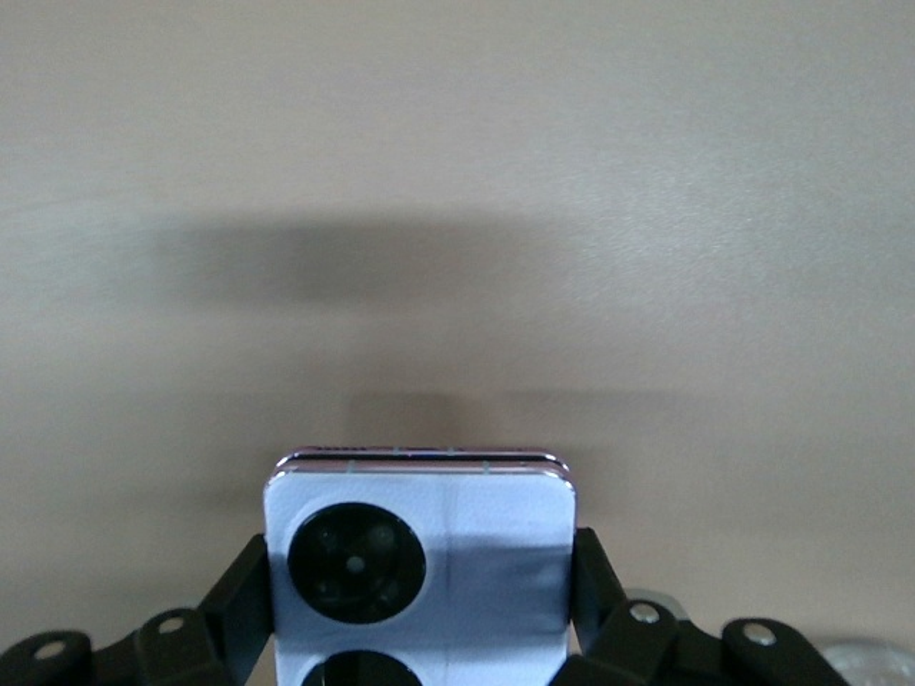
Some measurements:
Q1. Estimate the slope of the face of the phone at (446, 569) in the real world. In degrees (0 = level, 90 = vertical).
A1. 7°.

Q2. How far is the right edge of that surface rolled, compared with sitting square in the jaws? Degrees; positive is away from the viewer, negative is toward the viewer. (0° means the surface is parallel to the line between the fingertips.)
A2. 3

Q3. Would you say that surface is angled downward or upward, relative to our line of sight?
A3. Downward.

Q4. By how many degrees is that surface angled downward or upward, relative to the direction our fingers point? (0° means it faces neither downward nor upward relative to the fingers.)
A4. 1° downward.

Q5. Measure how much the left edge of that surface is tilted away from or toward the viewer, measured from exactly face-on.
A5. 2° toward the viewer.

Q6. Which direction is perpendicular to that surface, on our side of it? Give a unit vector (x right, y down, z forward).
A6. [0.05, 0.14, -0.99]

